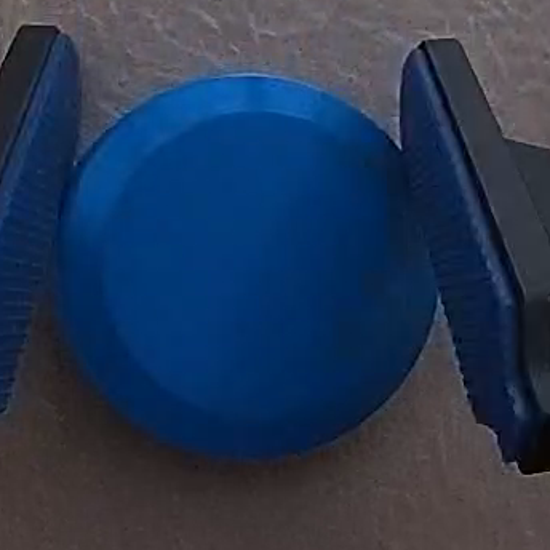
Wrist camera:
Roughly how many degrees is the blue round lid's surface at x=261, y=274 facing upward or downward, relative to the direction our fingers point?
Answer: Upward by 39°
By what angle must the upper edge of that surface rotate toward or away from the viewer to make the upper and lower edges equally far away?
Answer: Turn it away from the viewer by 4°
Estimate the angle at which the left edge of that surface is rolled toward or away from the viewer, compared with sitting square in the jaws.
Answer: Toward the viewer by 7°
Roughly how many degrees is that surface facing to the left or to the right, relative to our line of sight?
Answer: To the right by 9°
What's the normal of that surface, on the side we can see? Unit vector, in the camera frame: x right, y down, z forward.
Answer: [0.17, 0.06, -0.98]
